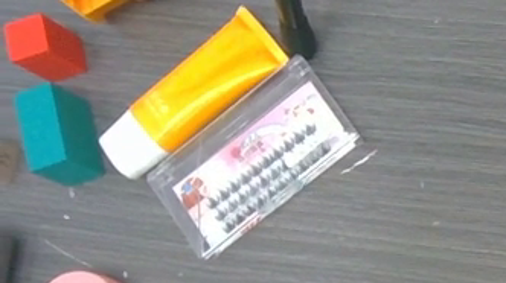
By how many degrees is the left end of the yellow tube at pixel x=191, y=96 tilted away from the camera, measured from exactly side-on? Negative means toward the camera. 5
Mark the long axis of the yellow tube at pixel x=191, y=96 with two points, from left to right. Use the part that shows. x=113, y=166 and x=265, y=29
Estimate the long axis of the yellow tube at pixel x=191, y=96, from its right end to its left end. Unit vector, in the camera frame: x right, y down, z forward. (-0.70, 0.71, 0.08)
